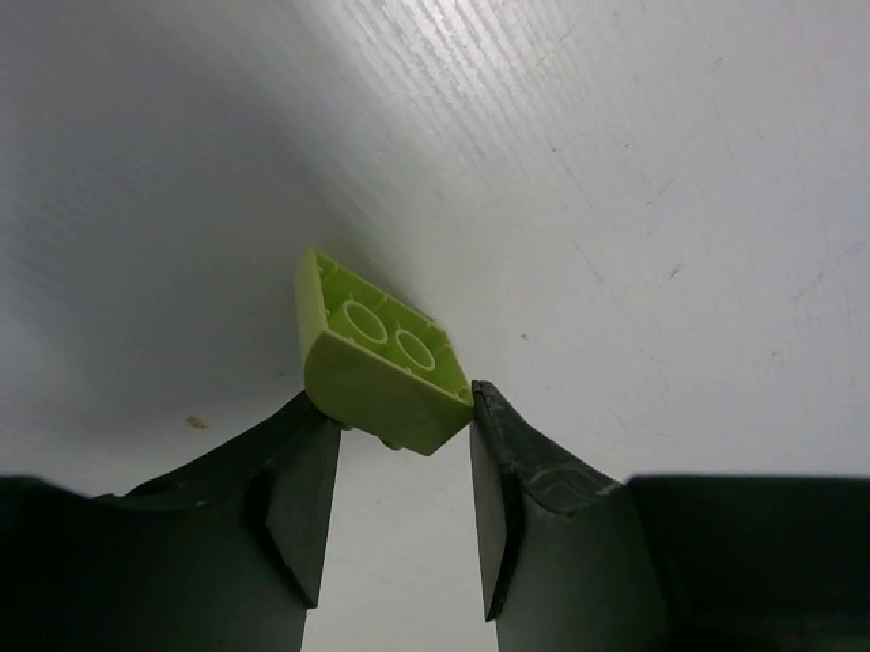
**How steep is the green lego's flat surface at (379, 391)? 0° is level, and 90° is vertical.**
4°.

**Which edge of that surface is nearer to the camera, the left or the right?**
Left.

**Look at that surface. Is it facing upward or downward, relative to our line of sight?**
Down.

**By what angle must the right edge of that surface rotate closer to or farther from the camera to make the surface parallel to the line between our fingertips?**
Turn it 12° closer to the camera.

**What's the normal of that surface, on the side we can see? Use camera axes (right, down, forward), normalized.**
x=0.21, y=0.61, z=-0.77

